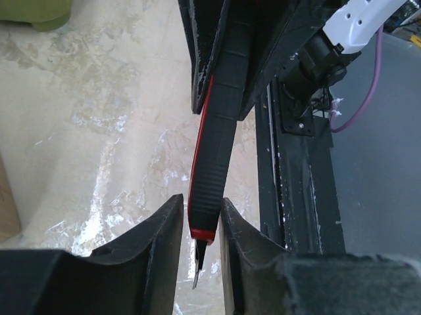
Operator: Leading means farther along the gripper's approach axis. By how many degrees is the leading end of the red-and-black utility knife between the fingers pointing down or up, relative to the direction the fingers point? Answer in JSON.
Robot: {"direction": "up", "degrees": 42}
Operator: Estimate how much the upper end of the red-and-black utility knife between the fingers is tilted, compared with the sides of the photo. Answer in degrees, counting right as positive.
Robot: 10
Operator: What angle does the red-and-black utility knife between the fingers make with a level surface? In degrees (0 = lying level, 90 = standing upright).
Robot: 24°
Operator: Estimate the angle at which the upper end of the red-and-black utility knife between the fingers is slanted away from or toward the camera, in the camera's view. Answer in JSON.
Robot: {"direction": "away", "degrees": 4}
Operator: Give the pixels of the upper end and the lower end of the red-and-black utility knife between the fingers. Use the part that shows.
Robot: 241,0 and 190,287
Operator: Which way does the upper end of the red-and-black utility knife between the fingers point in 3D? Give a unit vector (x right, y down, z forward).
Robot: (0.17, -0.98, 0.01)
